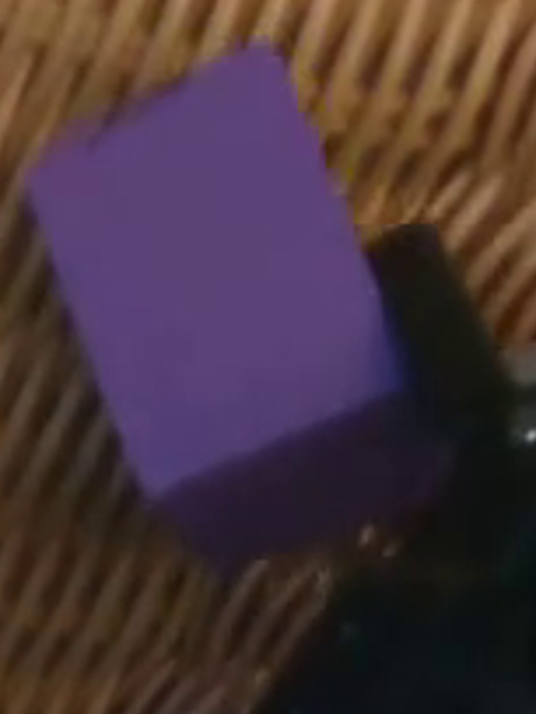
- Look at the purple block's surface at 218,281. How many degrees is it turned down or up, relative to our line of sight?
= up by 16 deg
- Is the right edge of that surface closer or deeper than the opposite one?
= closer
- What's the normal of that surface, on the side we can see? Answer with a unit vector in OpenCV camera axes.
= (-0.16, -0.23, -0.96)
